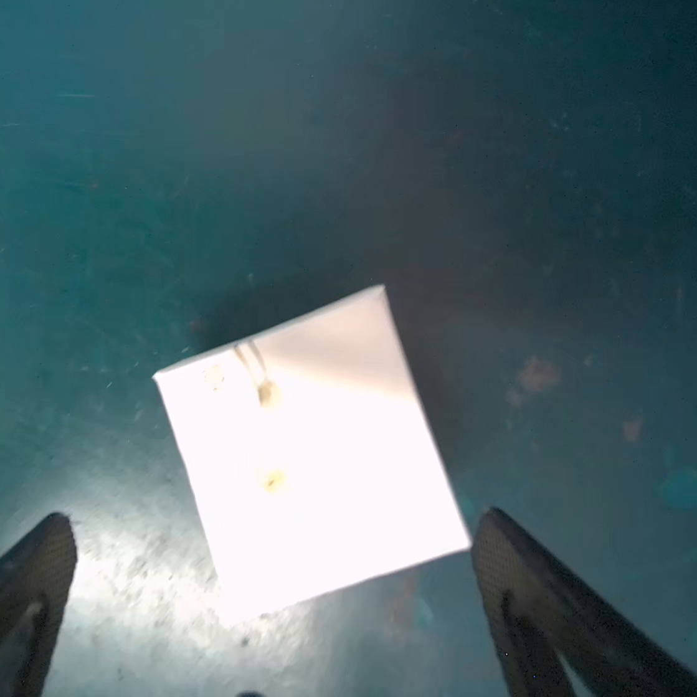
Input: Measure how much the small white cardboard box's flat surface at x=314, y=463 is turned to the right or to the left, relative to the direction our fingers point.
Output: 6 degrees left
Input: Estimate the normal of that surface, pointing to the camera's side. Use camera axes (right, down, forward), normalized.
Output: [0.11, 0.05, -0.99]
